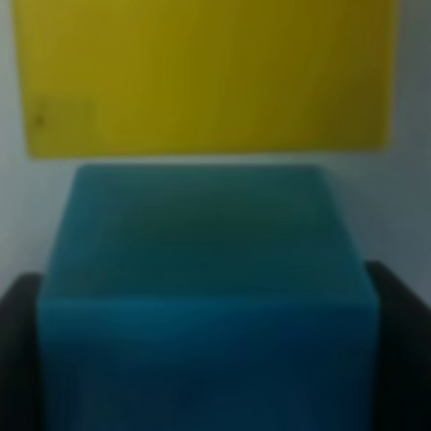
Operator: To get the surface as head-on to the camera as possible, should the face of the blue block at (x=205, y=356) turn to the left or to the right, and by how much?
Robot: Turn it 4° left
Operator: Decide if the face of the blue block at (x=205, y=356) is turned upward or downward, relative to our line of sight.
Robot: Down
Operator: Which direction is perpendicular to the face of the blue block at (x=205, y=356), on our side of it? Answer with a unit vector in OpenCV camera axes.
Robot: x=0.08, y=0.41, z=-0.91
